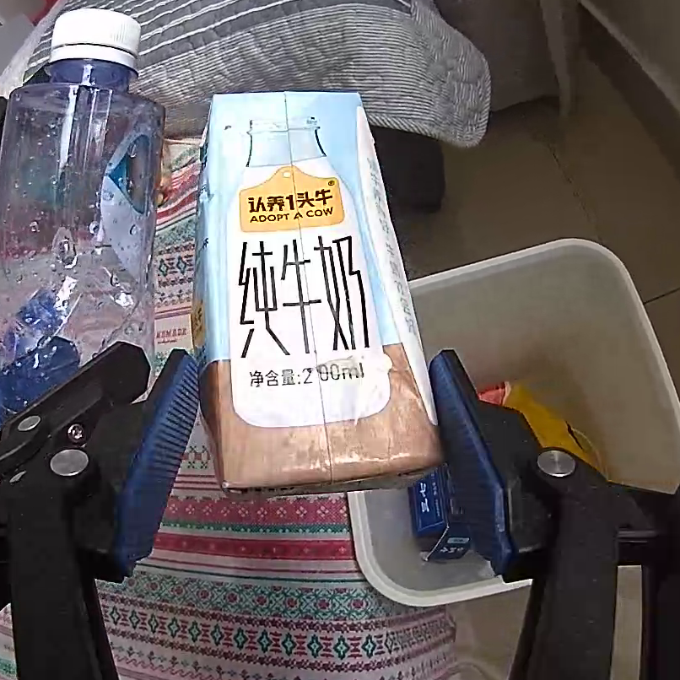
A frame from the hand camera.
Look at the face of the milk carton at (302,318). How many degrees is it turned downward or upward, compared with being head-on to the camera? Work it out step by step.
Normal (right, down, forward): x=0.06, y=-0.41, z=-0.91
Result: 26 degrees upward
